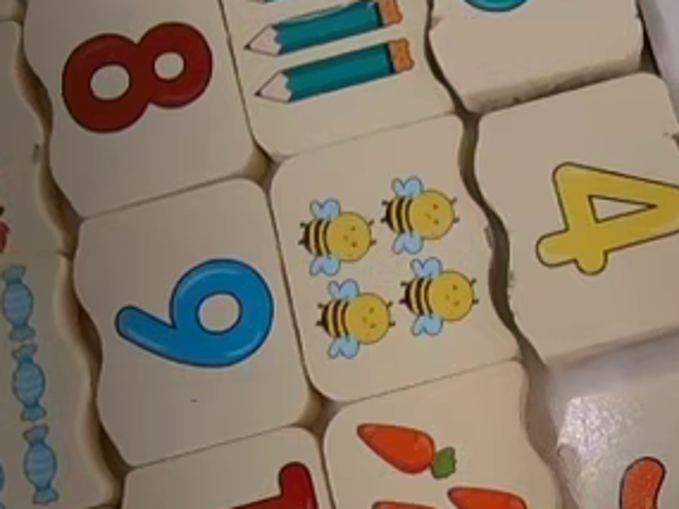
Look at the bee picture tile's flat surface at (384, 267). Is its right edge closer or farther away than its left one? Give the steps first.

Normal (right, down, forward): [-0.30, -0.33, -0.89]
Result: closer

